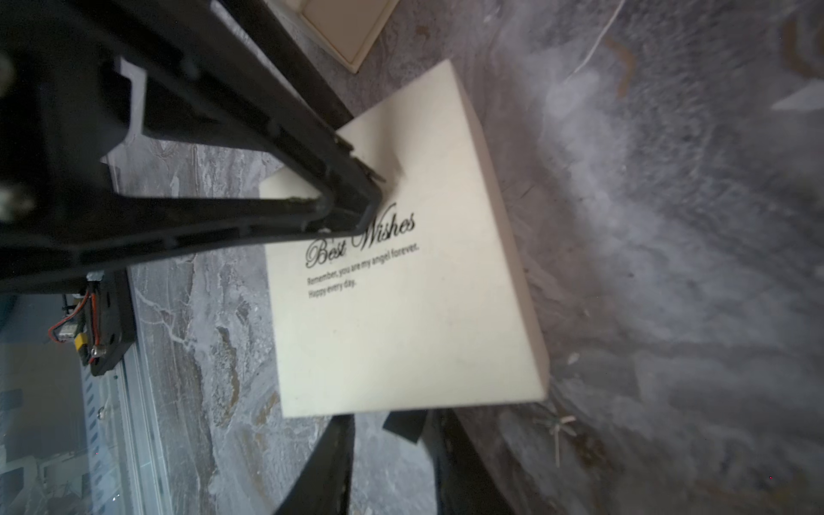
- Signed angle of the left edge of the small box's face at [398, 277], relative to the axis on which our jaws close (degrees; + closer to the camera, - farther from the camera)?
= -28
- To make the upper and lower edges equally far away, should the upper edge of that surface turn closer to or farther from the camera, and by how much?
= Turn it 4° closer to the camera.
